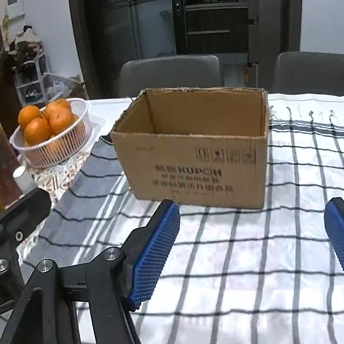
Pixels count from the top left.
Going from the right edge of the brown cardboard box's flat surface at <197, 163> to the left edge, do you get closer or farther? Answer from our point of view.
farther
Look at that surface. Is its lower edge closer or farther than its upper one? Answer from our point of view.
farther
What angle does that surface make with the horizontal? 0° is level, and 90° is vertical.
88 deg
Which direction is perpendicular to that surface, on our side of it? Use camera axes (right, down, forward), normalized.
x=-0.30, y=0.70, z=-0.65
